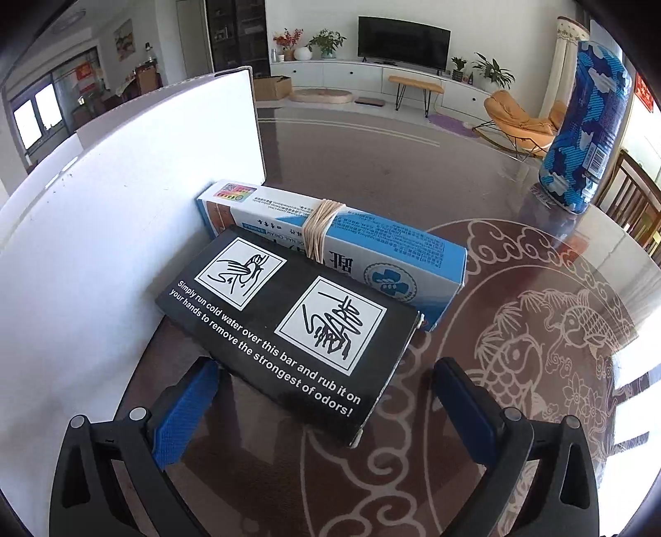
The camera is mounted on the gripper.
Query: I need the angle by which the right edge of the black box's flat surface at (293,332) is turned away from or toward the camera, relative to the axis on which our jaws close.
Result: 1 deg toward.
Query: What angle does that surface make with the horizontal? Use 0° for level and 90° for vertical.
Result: 1 deg.
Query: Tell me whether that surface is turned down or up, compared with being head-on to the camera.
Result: Up.
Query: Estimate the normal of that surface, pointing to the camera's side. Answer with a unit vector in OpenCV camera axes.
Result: x=0.01, y=-0.60, z=-0.80
